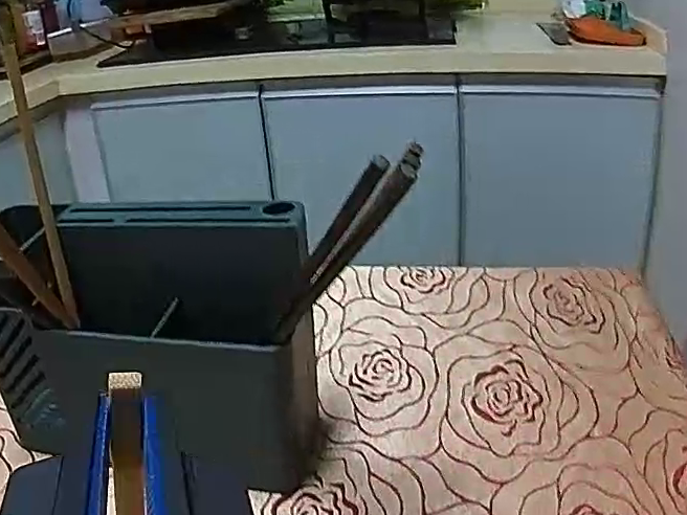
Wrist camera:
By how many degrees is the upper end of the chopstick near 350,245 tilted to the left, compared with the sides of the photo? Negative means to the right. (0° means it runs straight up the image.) -39
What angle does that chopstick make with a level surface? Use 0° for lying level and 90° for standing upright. 53°
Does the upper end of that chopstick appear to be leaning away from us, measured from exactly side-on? no
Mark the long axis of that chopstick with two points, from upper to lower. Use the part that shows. 424,149 and 273,339
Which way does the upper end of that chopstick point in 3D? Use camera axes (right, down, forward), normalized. x=0.47, y=-0.57, z=-0.67
